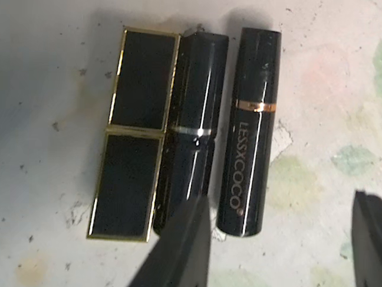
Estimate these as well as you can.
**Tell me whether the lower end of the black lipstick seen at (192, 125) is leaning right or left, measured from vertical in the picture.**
Left.

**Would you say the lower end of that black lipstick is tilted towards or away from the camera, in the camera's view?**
Away.

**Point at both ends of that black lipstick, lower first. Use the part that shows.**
(174, 234) and (208, 32)

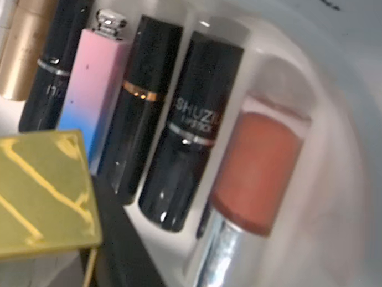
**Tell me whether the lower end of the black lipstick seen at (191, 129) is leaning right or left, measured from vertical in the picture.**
Left.

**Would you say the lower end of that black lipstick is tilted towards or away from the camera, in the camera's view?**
Away.

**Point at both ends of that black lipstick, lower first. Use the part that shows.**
(159, 227) and (220, 38)

